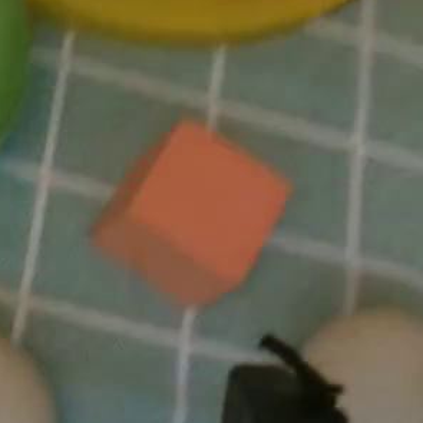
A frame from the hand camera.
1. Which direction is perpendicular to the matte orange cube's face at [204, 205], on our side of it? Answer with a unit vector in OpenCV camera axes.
[0.41, -0.32, -0.86]
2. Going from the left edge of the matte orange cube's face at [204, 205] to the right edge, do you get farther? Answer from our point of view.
yep
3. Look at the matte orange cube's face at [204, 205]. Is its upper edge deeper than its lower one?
yep
